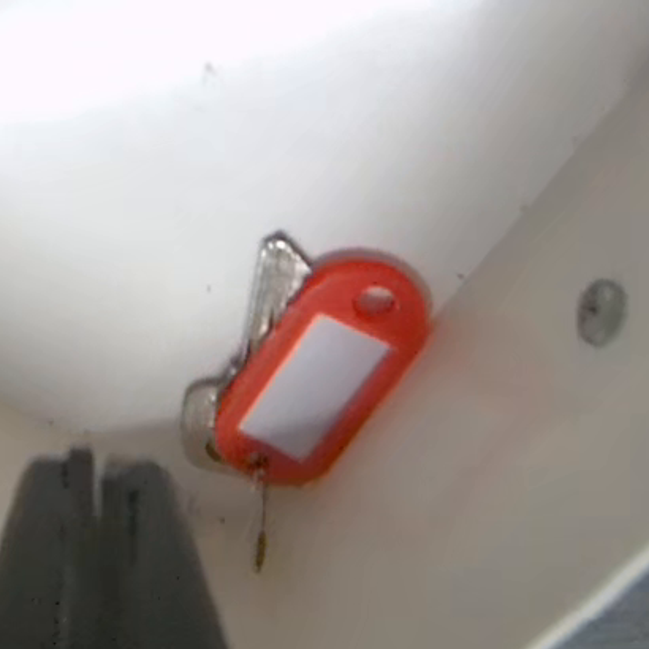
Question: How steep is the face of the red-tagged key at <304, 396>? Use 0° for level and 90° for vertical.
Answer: 2°.

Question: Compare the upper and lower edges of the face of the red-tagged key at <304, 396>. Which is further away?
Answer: Lower.

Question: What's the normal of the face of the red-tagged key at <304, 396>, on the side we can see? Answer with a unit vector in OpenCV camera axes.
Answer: x=0.01, y=0.72, z=-0.70

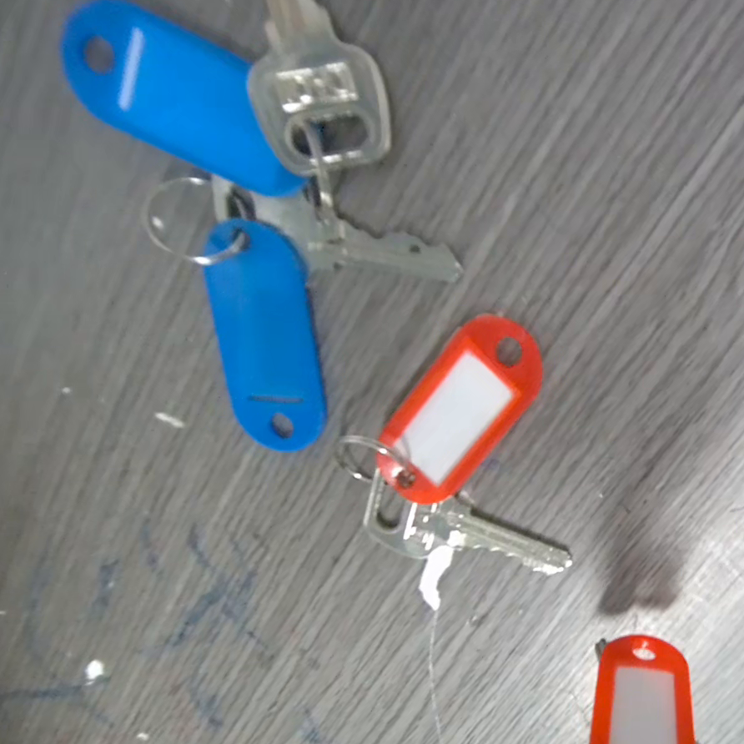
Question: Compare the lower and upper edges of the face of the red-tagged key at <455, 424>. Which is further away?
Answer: Lower.

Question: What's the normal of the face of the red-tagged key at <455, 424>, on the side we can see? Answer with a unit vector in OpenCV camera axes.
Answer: x=-0.45, y=0.16, z=-0.88

